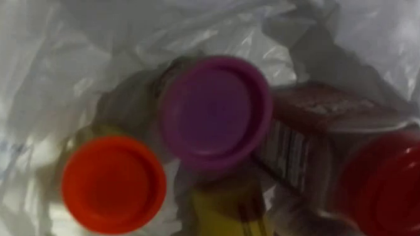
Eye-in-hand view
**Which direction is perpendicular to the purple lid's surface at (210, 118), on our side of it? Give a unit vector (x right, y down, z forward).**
x=0.33, y=0.17, z=-0.93

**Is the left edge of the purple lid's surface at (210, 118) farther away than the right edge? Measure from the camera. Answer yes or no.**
no

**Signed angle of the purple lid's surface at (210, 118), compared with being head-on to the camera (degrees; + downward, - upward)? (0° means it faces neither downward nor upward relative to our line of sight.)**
11

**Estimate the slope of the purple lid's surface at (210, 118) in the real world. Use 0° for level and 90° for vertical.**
7 degrees

